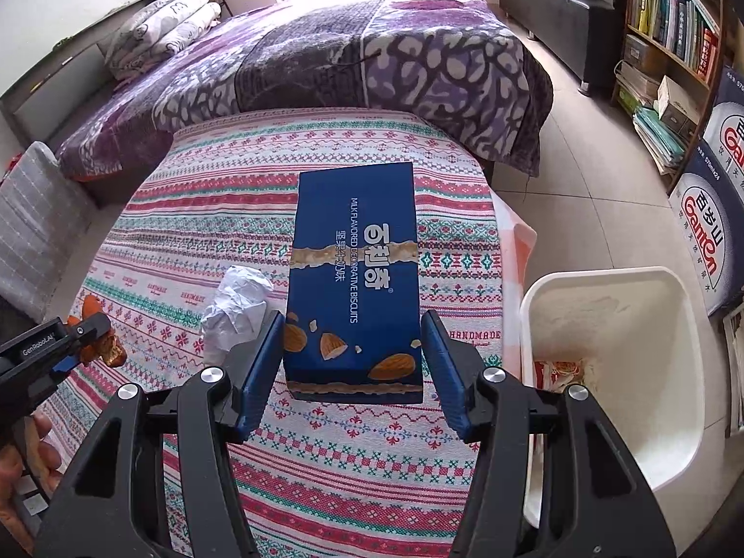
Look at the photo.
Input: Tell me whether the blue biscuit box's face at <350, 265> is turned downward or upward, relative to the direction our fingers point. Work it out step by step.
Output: Normal (right, down, forward): [-0.11, -0.21, -0.97]
Fingers: [-0.05, -0.37, 0.93]
Result: Up.
